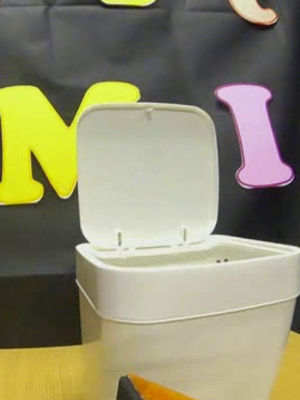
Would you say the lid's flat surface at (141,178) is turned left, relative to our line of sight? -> no
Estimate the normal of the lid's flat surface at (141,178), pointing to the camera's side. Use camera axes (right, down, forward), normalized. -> (0.30, -0.01, -0.95)
